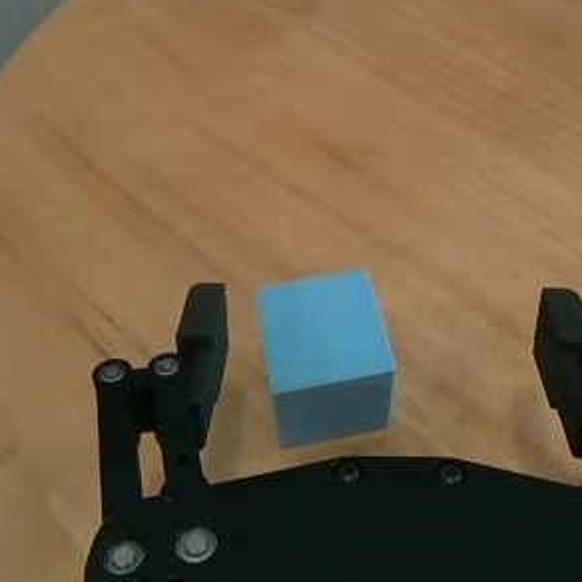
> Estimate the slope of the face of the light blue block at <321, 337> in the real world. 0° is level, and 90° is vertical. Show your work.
Normal (right, down, forward): x=-0.04, y=-0.55, z=-0.83
Up: x=-0.05, y=-0.56, z=-0.83
Result: 1 deg
